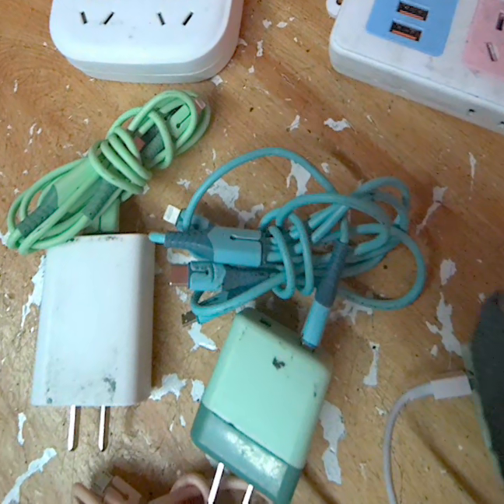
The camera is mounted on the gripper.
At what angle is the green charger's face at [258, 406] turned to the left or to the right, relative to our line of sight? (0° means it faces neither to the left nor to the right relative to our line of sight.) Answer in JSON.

{"direction": "left", "degrees": 11}

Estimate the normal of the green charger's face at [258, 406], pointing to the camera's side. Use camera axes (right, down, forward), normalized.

(-0.19, 0.00, -0.98)

